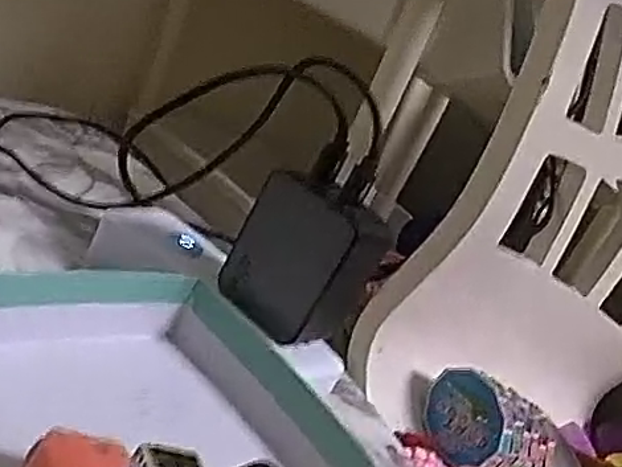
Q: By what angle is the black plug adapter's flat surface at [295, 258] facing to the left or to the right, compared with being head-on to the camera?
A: left by 27 degrees
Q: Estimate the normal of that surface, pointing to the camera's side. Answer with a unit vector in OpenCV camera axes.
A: [-0.44, 0.05, -0.90]
